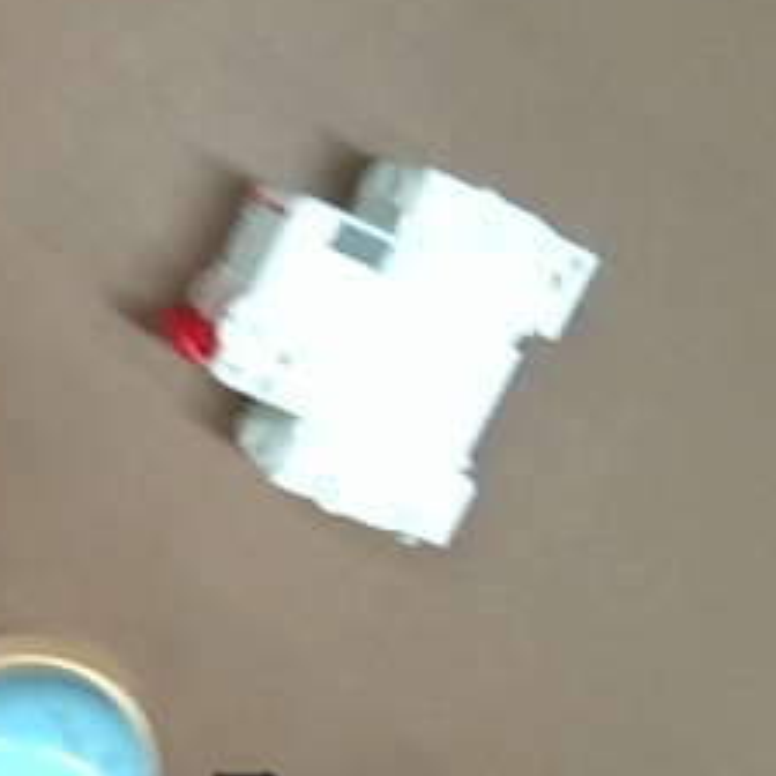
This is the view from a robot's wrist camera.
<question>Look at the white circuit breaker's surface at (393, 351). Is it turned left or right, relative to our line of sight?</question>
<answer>right</answer>
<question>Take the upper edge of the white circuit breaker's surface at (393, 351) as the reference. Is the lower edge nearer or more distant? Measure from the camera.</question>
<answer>more distant</answer>
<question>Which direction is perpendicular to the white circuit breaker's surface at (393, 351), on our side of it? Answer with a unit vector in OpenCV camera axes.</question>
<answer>(0.32, 0.23, -0.92)</answer>
